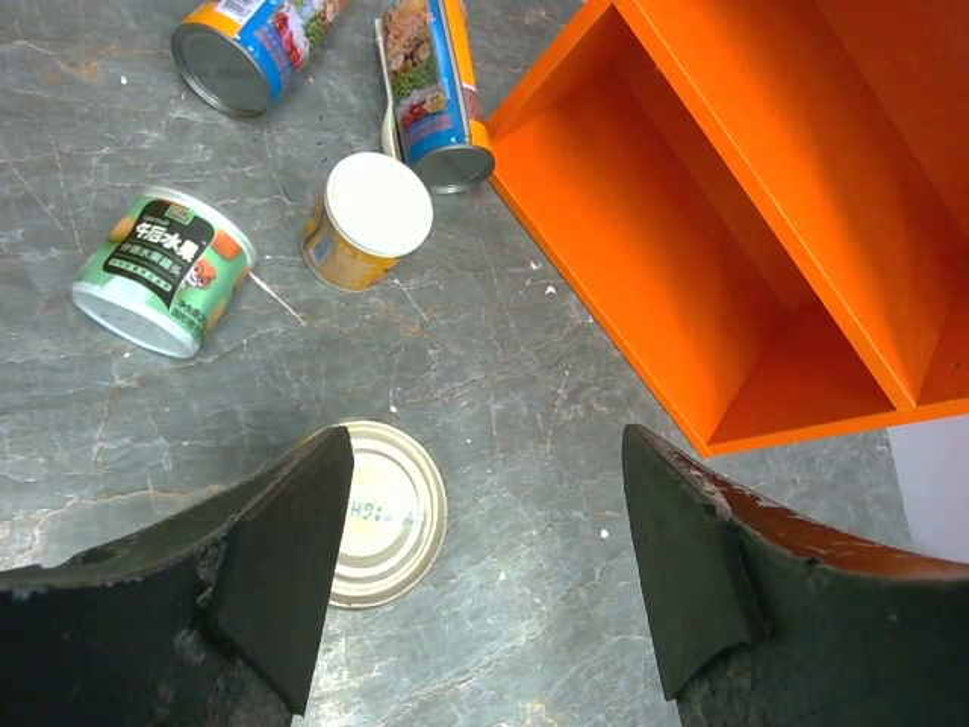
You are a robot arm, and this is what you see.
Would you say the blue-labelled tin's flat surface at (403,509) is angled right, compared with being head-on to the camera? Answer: yes
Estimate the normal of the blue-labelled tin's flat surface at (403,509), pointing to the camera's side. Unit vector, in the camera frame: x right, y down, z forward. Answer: x=0.44, y=-0.25, z=-0.87
